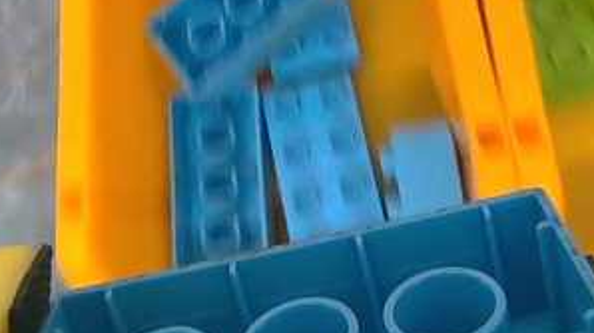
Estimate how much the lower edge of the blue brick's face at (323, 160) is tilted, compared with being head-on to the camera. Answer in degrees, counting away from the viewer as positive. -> -12
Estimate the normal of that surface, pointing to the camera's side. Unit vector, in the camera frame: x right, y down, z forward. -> (-0.15, -0.21, -0.97)
